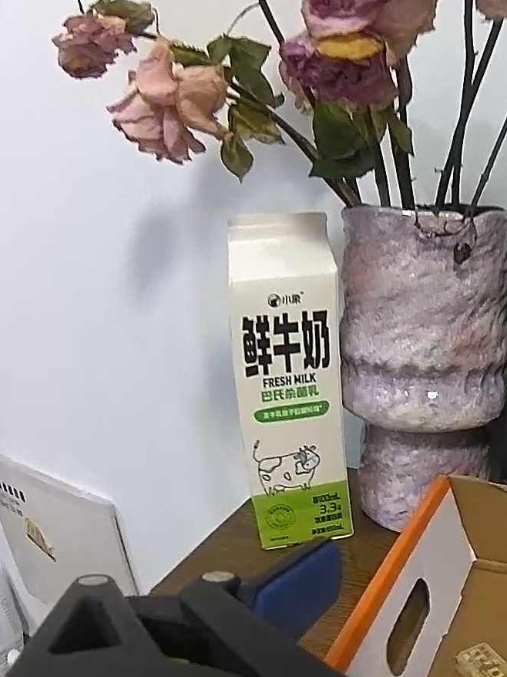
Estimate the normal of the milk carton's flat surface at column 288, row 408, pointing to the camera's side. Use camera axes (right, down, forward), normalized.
x=0.04, y=0.23, z=-0.97

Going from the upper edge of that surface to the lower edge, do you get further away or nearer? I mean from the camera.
further away

